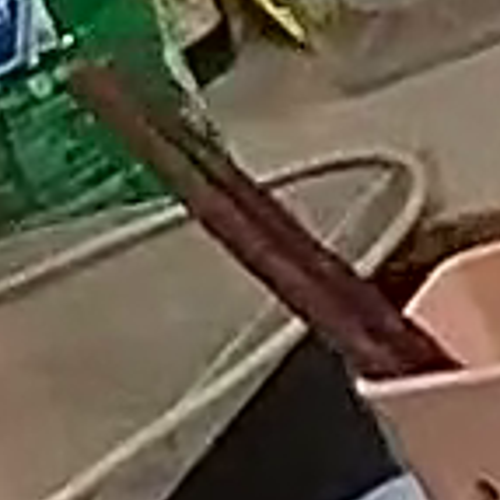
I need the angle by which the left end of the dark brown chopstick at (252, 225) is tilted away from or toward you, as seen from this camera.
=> Toward by 7°
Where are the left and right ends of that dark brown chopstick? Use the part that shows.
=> (71, 58) and (438, 387)
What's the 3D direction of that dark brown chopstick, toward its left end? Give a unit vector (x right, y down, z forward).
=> [-0.75, -0.65, -0.13]
